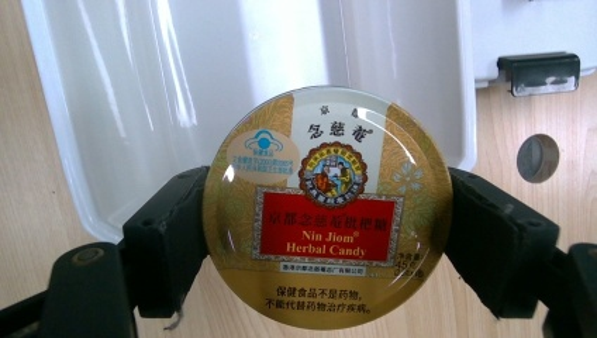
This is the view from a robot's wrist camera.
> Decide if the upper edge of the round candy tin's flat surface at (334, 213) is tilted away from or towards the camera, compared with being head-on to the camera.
towards
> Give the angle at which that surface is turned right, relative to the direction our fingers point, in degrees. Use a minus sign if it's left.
2
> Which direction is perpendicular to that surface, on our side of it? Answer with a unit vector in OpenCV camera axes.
[0.03, 0.17, -0.99]
